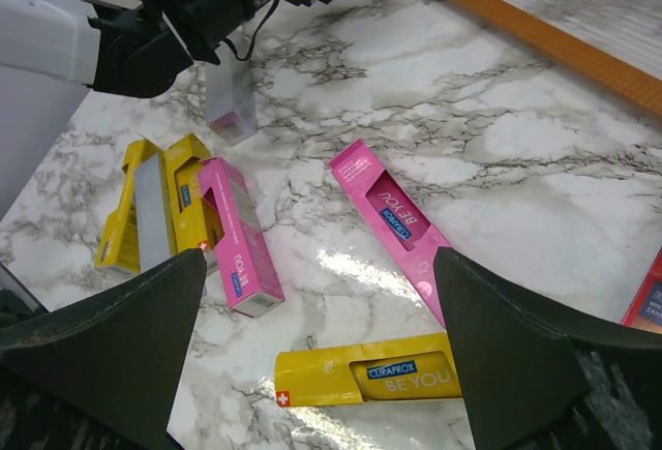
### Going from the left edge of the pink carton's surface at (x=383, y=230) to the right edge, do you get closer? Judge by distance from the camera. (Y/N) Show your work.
Normal (right, down, forward): x=-0.48, y=-0.36, z=-0.80
Result: Y

